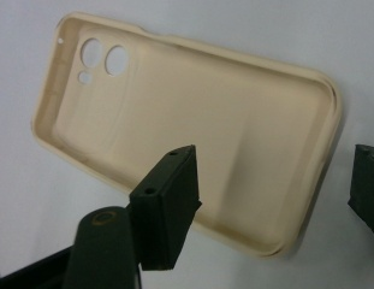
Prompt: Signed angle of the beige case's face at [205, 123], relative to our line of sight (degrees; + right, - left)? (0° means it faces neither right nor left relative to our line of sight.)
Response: -29

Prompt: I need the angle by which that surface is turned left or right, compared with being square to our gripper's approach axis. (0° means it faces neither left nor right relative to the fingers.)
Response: 19 degrees left.

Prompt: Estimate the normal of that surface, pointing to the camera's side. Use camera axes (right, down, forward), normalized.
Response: (-0.54, -0.05, -0.84)

